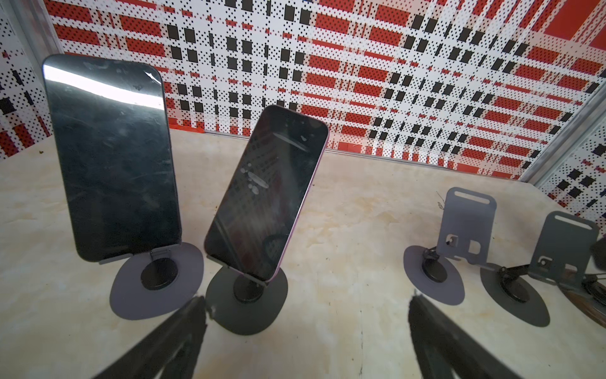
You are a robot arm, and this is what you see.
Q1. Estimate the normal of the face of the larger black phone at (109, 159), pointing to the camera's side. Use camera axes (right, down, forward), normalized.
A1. x=0.41, y=0.11, z=-0.91

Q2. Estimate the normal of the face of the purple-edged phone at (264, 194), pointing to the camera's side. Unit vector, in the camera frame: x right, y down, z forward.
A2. x=-0.09, y=-0.19, z=-0.98

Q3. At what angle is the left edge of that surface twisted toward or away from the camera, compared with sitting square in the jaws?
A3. 5 deg away from the camera

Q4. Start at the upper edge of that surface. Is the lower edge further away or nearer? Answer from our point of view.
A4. Nearer

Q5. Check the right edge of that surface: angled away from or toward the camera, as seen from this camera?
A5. Toward the camera

